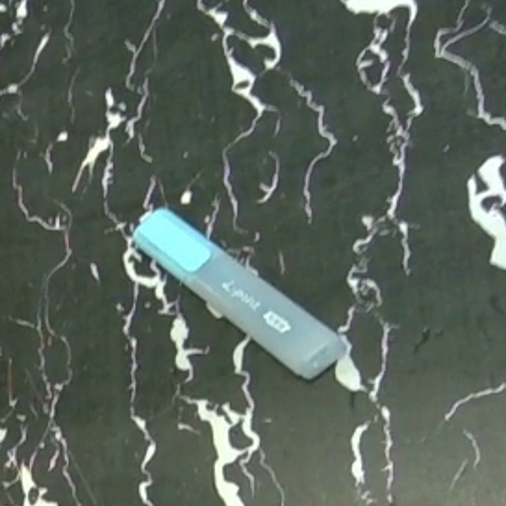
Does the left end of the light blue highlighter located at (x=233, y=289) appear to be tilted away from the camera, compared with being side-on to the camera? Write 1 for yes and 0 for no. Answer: 1
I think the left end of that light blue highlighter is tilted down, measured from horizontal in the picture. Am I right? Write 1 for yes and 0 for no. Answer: 0
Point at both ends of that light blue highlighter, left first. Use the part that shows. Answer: (x=142, y=221) and (x=332, y=364)
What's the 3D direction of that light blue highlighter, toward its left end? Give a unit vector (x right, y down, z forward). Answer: x=-0.71, y=-0.59, z=0.37
